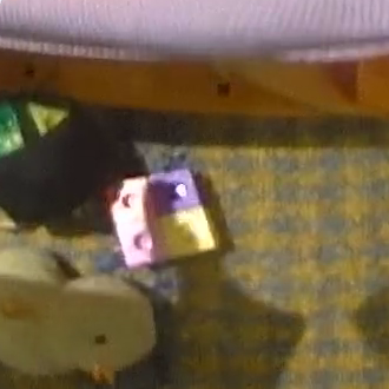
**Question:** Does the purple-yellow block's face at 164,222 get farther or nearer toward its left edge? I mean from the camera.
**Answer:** farther

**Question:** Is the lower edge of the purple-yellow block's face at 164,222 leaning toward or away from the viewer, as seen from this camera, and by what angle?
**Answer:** toward the viewer by 4 deg

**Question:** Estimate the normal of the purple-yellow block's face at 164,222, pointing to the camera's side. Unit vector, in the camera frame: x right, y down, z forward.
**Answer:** x=-0.17, y=-0.11, z=-0.98

